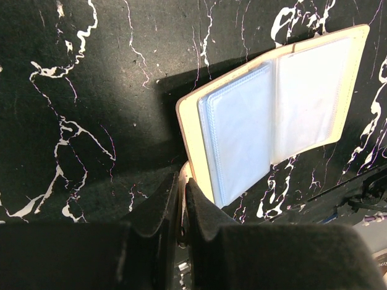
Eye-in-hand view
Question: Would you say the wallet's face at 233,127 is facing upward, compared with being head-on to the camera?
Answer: no

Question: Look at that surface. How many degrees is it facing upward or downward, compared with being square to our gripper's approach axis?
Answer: 21° upward

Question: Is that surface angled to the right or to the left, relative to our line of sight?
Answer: to the right

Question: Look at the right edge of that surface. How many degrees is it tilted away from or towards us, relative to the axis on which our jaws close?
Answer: 35° away from us

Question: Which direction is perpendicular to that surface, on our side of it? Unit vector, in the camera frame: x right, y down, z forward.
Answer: x=0.60, y=0.39, z=-0.70

